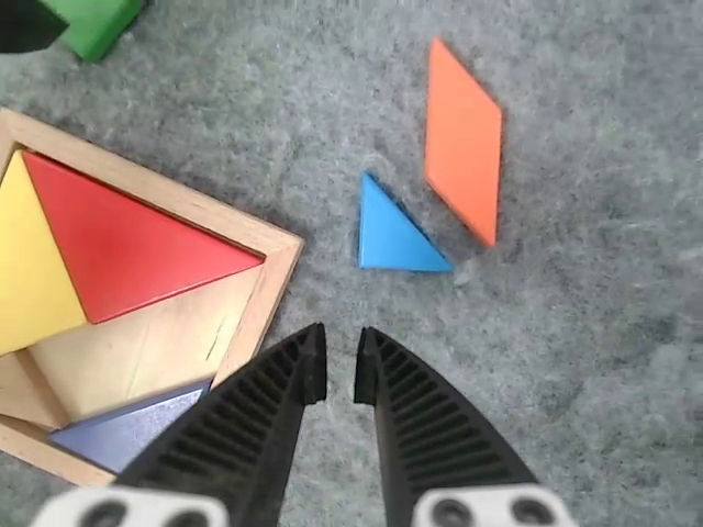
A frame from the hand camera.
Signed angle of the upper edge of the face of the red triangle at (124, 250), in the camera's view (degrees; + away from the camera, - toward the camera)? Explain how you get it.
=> Normal (right, down, forward): [-0.05, 0.09, -0.99]
Result: -4
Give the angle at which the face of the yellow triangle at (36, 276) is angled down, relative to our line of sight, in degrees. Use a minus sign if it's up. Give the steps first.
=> Normal (right, down, forward): [0.00, 0.06, -1.00]
Result: 5
